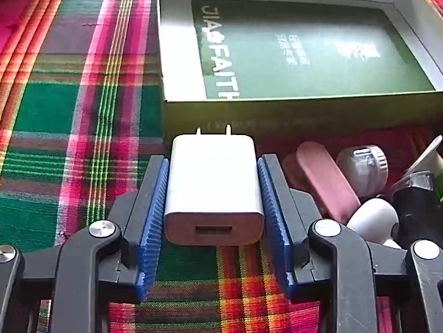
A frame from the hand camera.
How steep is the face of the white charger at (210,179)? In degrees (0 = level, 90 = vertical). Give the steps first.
Normal (right, down, forward): x=0.01, y=-0.66, z=-0.75
Up: x=0.14, y=-0.45, z=-0.88
Result: 16 deg

